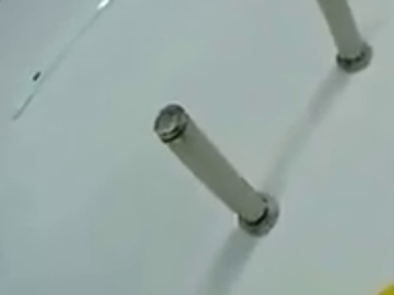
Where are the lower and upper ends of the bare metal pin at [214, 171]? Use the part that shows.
[272, 227] and [161, 111]
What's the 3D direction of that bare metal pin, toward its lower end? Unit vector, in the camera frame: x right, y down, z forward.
[0.55, 0.56, 0.62]
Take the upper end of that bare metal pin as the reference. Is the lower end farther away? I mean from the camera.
yes
